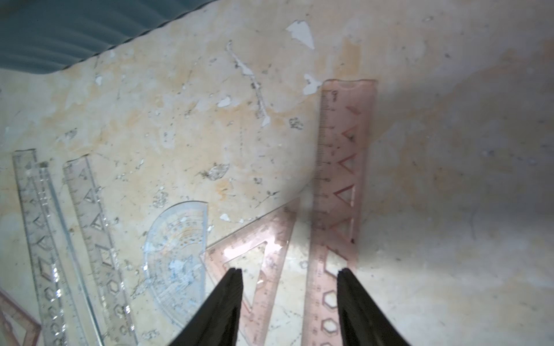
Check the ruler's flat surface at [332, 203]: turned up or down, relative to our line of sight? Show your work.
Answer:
Normal (right, down, forward): [-0.25, 0.14, -0.96]
Result: Down
